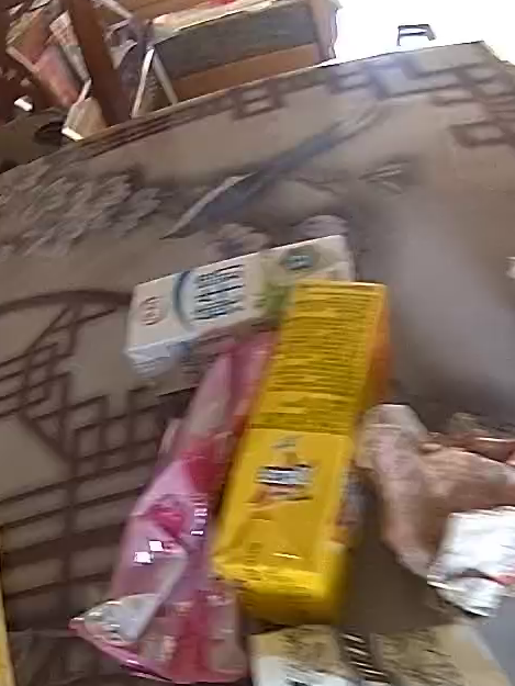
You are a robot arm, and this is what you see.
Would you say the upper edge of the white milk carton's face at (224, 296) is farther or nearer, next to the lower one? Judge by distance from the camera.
farther
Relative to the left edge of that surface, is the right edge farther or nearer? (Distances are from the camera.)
nearer
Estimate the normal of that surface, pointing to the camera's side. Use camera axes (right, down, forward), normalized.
x=-0.30, y=-0.67, z=-0.68
